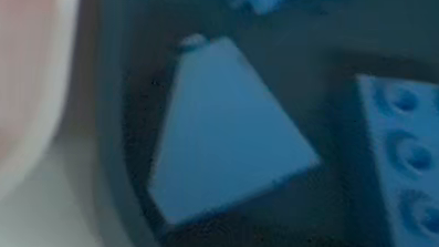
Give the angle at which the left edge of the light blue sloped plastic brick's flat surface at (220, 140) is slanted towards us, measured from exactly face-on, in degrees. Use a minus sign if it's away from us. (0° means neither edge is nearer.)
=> 20
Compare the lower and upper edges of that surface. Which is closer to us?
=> lower
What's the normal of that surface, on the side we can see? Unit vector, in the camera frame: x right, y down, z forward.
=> [0.33, -0.28, -0.90]
